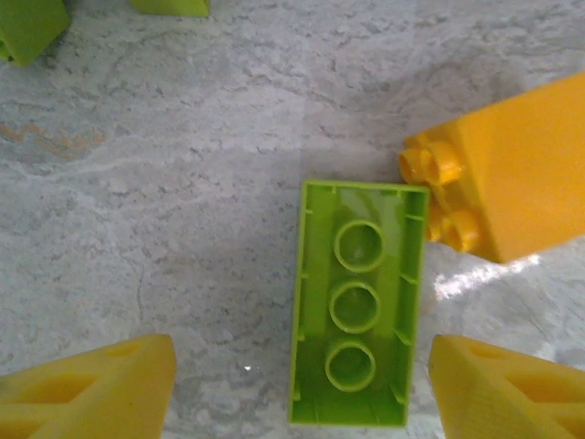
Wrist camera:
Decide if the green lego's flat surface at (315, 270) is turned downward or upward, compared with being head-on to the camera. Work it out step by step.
Normal (right, down, forward): (-0.03, 0.16, -0.99)
Result: Downward.
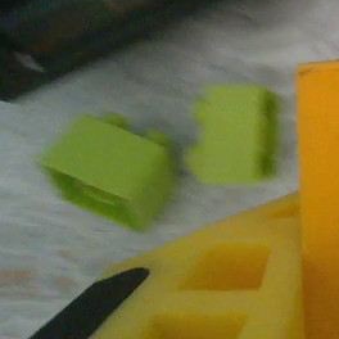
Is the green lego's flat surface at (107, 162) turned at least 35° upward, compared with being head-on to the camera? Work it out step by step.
Normal (right, down, forward): (-0.14, -0.40, -0.90)
Result: No.
